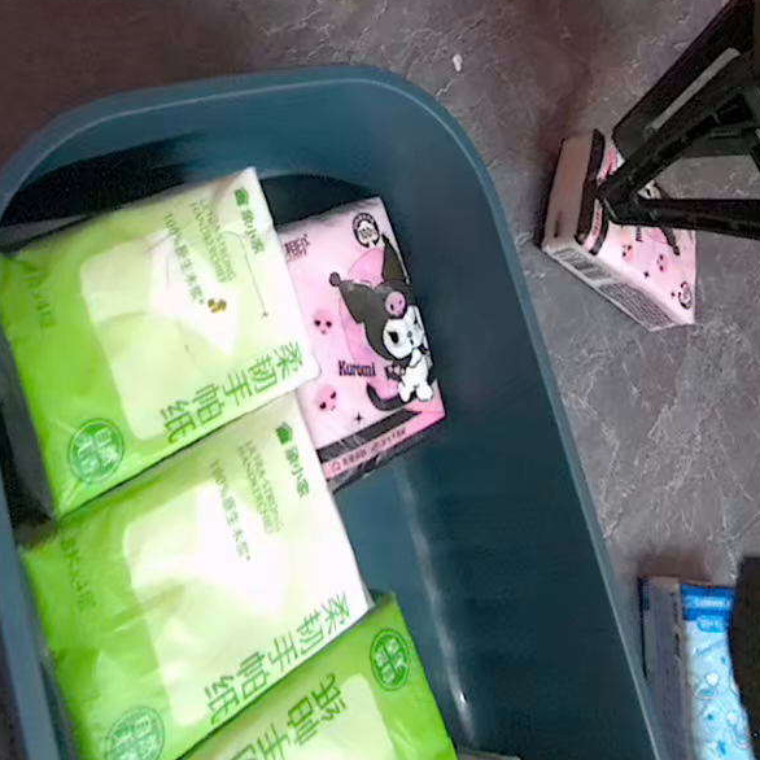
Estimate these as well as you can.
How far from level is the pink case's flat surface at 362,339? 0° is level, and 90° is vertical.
2 deg.

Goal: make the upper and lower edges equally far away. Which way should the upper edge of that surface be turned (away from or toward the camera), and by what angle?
Turn it 10 deg toward the camera.

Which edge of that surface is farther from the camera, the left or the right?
Right.

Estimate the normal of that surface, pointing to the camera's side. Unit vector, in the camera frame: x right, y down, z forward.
(0.63, -0.10, -0.77)

